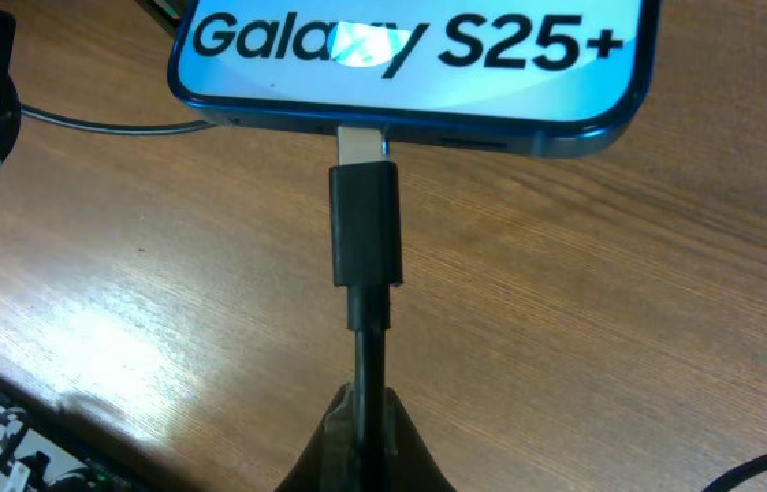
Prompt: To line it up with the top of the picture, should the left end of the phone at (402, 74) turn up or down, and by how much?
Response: turn it down by 2°

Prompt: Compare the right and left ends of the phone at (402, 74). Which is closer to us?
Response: right

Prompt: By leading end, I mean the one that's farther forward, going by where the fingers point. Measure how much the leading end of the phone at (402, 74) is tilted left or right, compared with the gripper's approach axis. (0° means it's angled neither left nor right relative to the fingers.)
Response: left by 73°

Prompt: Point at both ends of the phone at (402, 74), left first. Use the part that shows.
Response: (167, 65) and (648, 85)

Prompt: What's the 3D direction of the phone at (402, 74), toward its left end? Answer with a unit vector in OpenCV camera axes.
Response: (-0.96, -0.14, 0.24)

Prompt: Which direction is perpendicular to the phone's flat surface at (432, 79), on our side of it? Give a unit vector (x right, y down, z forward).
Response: (-0.22, -0.20, -0.96)

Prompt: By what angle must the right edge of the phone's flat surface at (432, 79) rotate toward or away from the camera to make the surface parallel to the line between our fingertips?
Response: turn it away from the camera by 14°

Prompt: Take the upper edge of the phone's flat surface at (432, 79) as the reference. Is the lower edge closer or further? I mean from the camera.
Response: closer

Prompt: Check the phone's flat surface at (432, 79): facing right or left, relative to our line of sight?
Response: left

